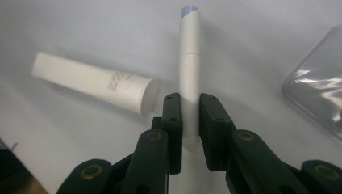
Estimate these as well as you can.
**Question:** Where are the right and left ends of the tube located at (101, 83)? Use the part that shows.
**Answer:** (155, 99) and (34, 63)

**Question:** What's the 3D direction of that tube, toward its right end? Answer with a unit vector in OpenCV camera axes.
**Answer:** (0.94, 0.27, -0.22)

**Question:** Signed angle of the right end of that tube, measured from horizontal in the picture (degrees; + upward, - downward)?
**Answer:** -17

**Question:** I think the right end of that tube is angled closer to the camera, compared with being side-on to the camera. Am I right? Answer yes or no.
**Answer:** yes

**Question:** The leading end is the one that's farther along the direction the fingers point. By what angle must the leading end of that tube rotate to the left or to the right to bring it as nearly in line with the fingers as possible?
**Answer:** turn it right by 72 degrees

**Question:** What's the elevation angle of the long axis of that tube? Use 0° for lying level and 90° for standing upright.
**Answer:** 3 degrees

